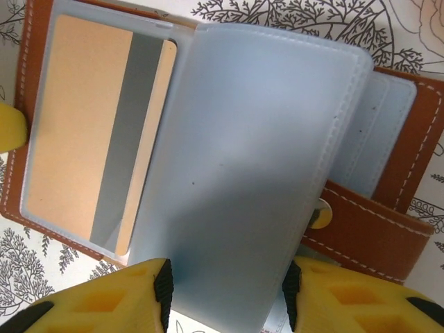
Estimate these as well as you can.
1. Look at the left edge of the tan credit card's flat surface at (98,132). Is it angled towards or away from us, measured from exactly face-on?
away
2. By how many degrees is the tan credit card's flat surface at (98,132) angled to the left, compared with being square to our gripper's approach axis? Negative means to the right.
16
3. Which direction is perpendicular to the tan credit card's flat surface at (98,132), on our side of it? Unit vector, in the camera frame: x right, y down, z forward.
x=-0.27, y=0.16, z=-0.95
